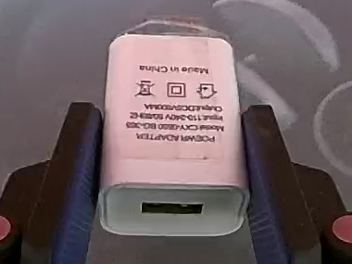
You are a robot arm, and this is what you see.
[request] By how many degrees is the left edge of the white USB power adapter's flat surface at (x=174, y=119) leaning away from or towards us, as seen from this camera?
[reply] 2 degrees towards us
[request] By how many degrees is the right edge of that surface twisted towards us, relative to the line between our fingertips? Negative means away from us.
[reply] 0
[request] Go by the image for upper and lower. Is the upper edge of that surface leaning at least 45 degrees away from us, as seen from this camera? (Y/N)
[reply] N
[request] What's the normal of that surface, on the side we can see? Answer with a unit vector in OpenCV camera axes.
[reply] [0.03, -0.42, -0.90]
